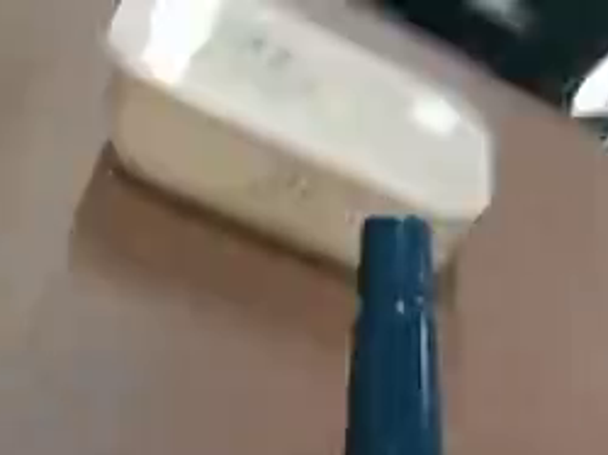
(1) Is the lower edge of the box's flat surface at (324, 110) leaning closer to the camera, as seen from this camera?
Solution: yes
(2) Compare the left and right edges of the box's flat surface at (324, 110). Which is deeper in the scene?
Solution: right
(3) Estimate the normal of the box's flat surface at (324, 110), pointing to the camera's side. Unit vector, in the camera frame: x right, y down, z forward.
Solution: (0.34, -0.76, -0.56)
